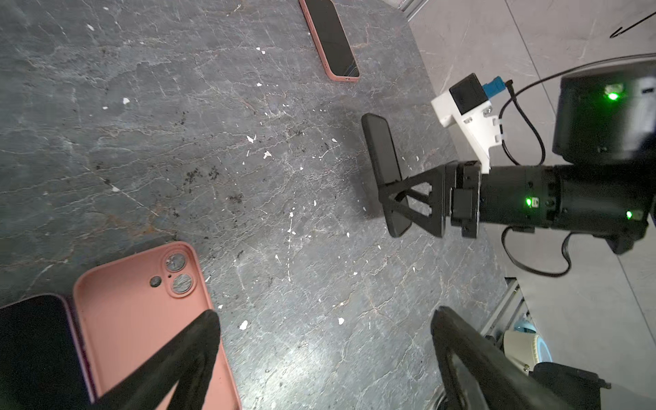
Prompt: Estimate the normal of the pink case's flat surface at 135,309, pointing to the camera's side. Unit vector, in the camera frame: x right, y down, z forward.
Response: [0.54, -0.24, -0.80]

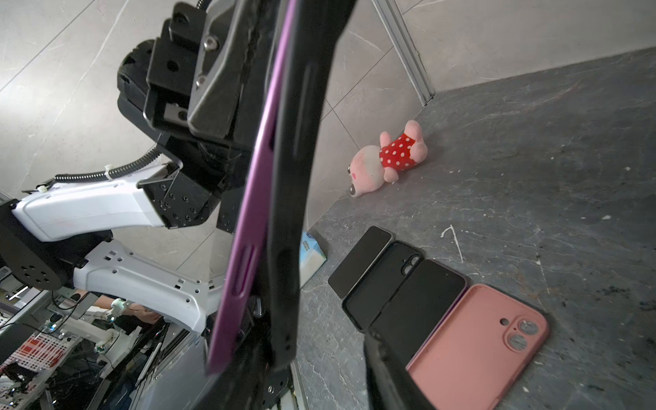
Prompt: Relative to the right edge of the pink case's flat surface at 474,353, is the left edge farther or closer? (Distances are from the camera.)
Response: farther

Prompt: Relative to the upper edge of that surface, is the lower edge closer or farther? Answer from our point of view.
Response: closer

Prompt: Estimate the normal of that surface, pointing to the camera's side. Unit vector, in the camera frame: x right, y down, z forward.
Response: [-0.63, -0.66, -0.42]

